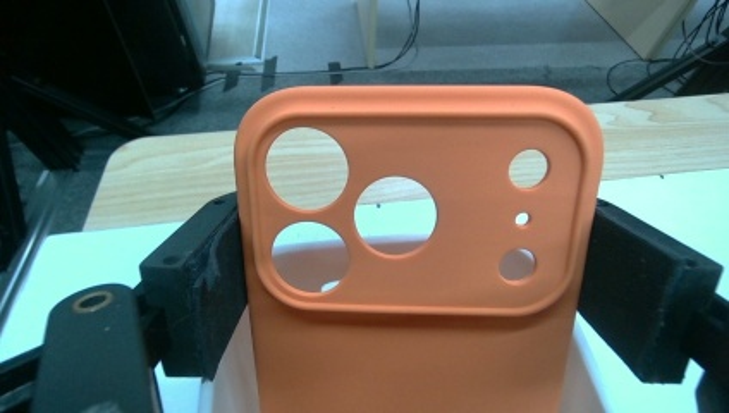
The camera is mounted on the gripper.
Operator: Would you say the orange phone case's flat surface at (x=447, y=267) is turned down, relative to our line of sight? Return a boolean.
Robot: True
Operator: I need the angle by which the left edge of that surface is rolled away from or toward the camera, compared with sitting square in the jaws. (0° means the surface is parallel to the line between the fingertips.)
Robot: 2° away.
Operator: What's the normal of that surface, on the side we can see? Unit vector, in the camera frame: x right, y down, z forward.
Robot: (-0.03, 0.26, -0.96)
